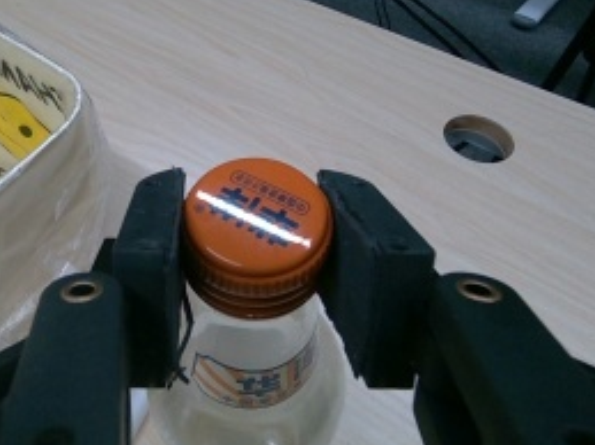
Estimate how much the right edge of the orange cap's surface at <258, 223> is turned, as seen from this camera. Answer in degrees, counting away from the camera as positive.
6

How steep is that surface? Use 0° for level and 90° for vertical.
6 degrees

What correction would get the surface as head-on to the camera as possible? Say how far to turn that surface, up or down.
turn it 39 degrees down

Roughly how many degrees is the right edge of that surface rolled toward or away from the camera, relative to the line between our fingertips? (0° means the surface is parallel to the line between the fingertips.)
0 degrees

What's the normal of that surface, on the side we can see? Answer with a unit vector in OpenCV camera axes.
(0.13, -0.63, -0.76)

